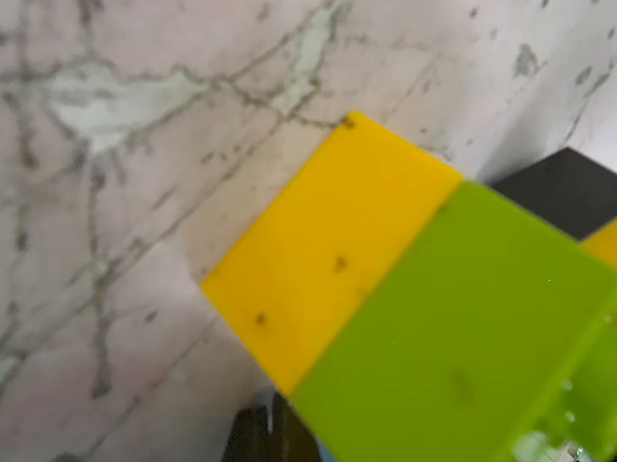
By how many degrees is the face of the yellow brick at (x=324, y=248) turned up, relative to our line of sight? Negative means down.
25
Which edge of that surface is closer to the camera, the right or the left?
right
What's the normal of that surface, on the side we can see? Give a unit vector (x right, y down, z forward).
(-0.37, -0.42, -0.83)
